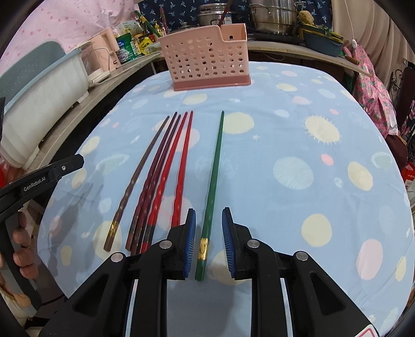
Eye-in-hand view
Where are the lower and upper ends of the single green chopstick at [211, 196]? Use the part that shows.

[198, 280] and [223, 111]

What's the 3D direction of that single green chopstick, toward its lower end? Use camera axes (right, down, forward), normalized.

[-0.14, 0.79, -0.60]

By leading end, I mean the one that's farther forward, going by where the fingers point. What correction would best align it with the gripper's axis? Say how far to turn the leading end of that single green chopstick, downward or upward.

turn it 40 degrees down

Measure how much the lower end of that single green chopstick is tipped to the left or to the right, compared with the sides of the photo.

8 degrees left

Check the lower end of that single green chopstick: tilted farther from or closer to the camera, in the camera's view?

closer

